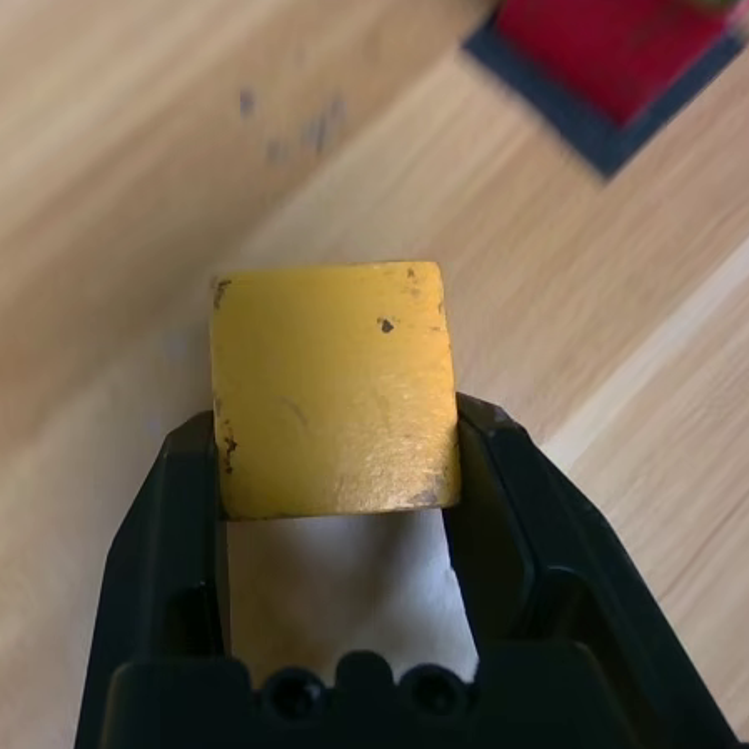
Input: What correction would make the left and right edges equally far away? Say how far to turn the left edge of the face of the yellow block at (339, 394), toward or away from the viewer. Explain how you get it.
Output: Normal (right, down, forward): x=0.13, y=-0.16, z=-0.98
Result: turn it 5 deg away from the viewer
